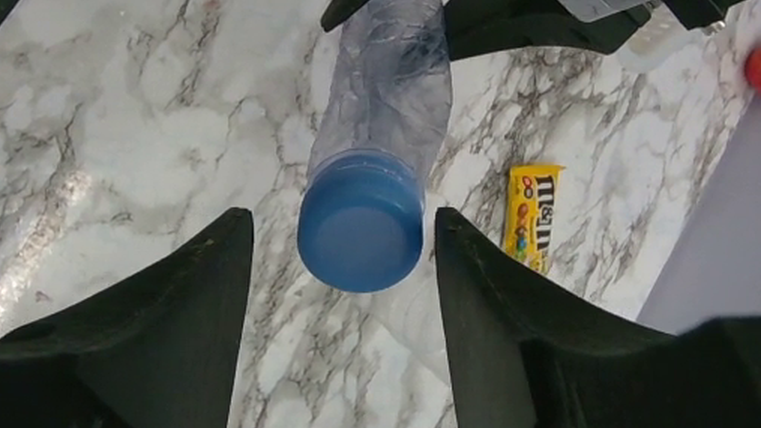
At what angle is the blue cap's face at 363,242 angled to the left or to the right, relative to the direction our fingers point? 5° to the right
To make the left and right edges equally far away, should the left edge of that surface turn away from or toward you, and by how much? turn it 5° away from me
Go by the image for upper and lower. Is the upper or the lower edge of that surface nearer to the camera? the upper edge
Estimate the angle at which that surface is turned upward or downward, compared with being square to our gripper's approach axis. 25° upward
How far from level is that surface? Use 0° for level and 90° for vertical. 28°
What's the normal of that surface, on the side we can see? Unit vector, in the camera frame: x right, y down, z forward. [0.10, 0.53, -0.84]
